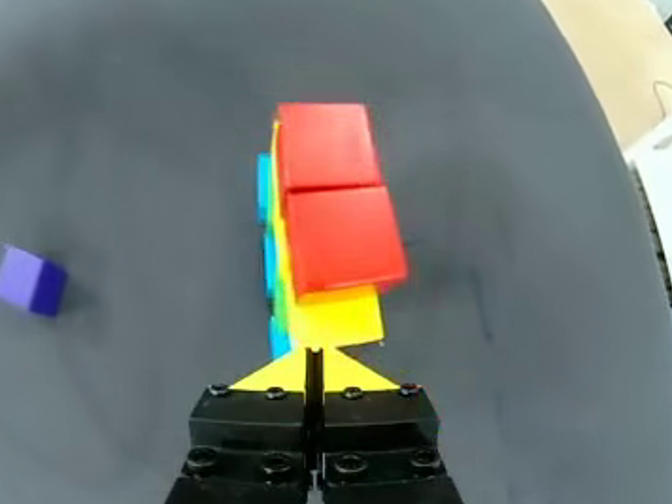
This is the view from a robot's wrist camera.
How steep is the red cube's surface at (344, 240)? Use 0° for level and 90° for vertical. 6°
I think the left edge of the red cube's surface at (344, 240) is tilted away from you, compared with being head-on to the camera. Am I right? no
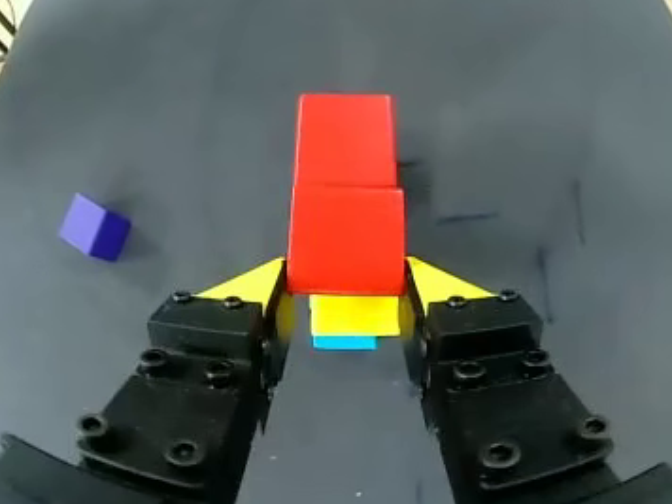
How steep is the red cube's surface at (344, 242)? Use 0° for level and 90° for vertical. 8°
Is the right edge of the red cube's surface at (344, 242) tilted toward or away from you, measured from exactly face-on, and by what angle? 1° toward
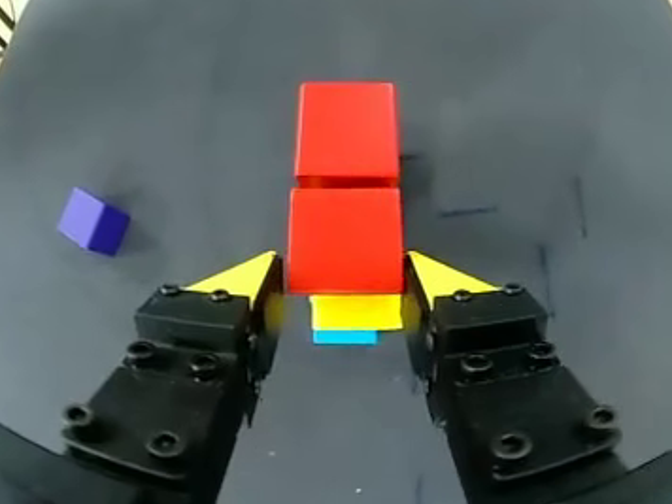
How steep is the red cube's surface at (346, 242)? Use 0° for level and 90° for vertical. 3°
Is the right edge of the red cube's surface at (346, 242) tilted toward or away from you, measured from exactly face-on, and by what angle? 5° toward
